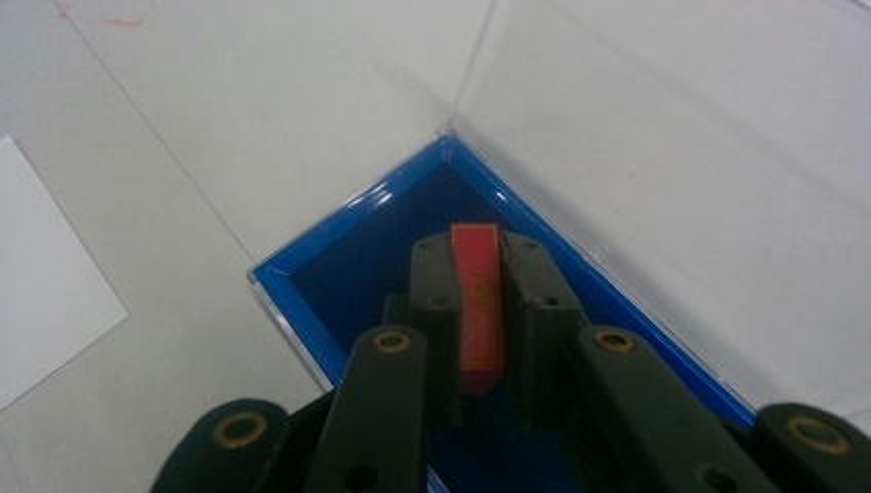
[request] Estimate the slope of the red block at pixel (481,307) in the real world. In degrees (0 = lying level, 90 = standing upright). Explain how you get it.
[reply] Ends: upper (476,223); lower (486,395)
Axis, lower to upper (right, down, forward): (0.00, -0.86, 0.51)
Up: (-0.03, -0.40, -0.92)
Result: 7°
